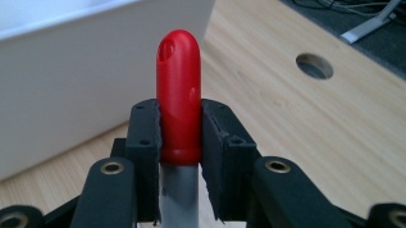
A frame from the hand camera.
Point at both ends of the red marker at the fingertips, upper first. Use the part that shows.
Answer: [177, 30] and [181, 164]
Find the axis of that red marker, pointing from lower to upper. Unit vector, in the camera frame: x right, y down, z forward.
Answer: (-0.03, -1.00, -0.02)
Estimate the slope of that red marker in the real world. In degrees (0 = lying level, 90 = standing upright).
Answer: 36 degrees
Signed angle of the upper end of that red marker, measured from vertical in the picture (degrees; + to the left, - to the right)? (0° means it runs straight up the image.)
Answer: 2
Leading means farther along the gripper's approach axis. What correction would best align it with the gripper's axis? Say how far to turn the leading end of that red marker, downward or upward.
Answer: Turn it 71 degrees down
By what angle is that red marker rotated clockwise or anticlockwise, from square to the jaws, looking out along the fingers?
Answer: 2 degrees anticlockwise
